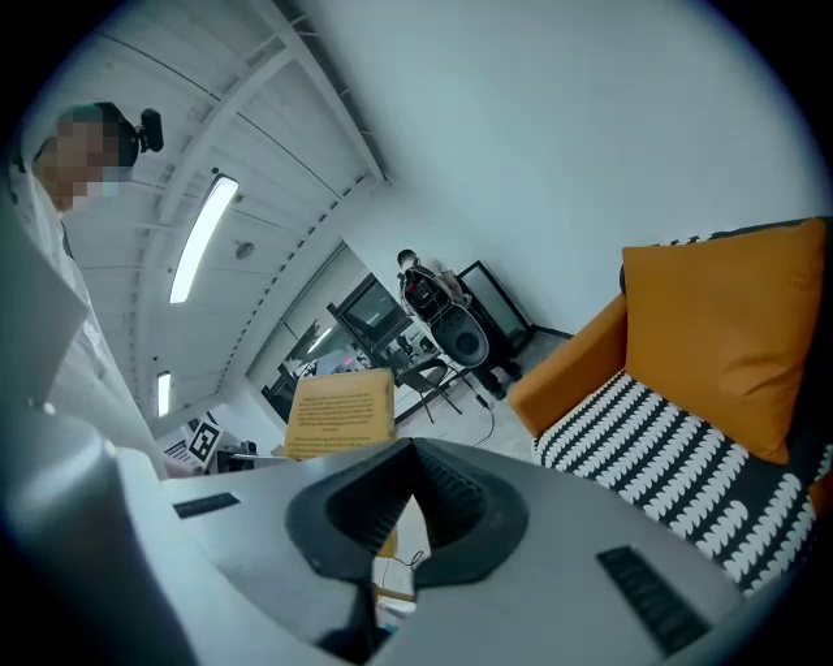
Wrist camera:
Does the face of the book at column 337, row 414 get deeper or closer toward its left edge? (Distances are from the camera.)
Deeper.
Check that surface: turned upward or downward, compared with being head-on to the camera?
Up.
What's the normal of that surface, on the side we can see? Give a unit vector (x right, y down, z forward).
[-0.10, -0.63, -0.77]
